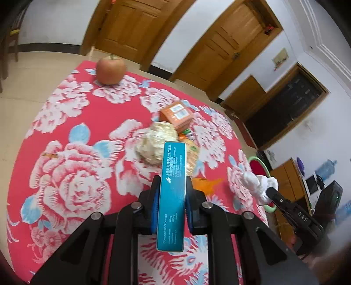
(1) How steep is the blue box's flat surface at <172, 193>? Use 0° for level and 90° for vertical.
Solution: 29°
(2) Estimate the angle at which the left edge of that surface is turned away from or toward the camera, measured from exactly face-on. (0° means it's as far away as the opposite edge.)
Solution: 3° toward
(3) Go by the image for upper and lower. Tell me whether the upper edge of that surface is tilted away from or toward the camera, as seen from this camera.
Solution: away
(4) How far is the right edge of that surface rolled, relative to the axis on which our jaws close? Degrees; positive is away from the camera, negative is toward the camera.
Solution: 3
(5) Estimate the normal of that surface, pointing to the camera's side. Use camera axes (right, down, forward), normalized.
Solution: (0.07, -0.56, -0.82)
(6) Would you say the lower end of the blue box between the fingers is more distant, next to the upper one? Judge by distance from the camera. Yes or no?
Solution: no
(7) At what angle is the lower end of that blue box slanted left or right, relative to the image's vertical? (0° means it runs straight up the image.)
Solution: 4° left
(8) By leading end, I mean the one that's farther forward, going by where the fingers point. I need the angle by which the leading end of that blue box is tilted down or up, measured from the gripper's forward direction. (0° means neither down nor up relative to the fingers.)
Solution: 41° up
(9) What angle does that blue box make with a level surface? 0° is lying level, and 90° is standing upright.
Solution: 8°
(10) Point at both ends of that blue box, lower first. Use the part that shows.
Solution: <168, 251> and <176, 141>
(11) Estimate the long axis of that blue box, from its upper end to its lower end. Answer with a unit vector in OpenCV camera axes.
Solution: (-0.06, 0.82, -0.57)
